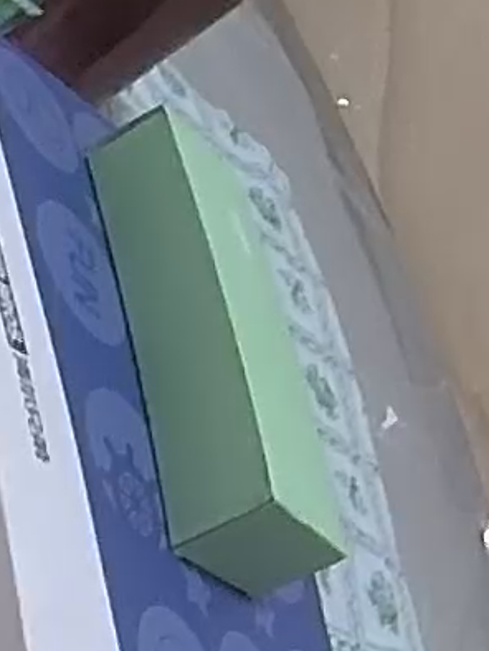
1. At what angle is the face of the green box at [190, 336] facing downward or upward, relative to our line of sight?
27 degrees up
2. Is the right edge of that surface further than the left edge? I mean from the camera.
no
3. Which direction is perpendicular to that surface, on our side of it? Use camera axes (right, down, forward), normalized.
(-0.37, -0.42, -0.83)
